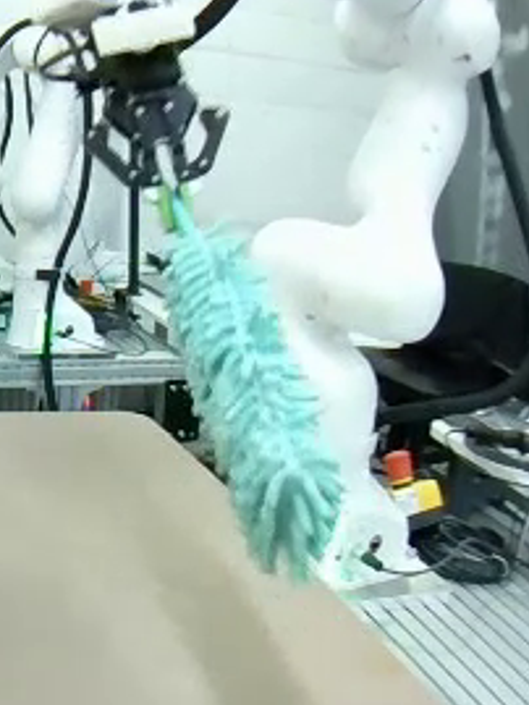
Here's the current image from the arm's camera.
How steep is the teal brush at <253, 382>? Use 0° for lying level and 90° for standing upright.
30°
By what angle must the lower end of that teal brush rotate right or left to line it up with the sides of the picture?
turn it left by 19°
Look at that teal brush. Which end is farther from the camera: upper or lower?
upper
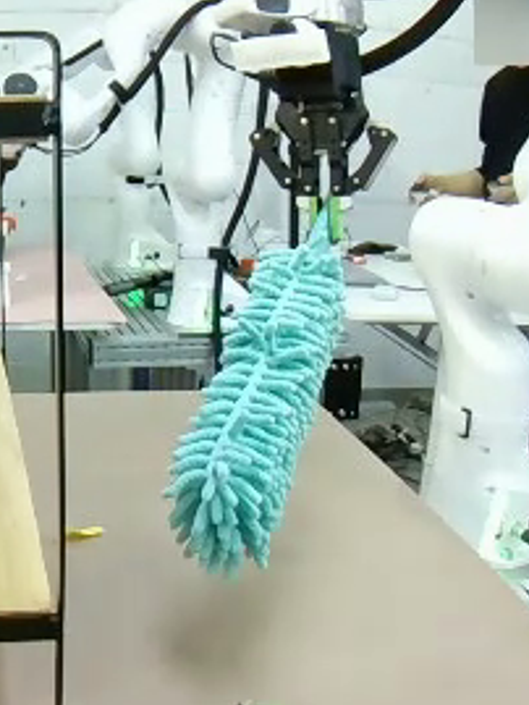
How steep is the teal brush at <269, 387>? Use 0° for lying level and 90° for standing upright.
31°
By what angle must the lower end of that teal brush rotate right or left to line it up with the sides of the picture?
turn it right by 19°
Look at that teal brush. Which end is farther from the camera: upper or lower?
upper
